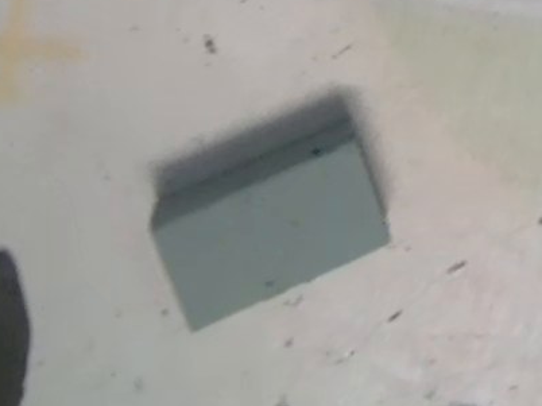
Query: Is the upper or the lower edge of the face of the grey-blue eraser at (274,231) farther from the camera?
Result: Lower
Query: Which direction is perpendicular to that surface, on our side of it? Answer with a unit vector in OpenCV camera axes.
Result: [-0.02, 0.57, -0.82]
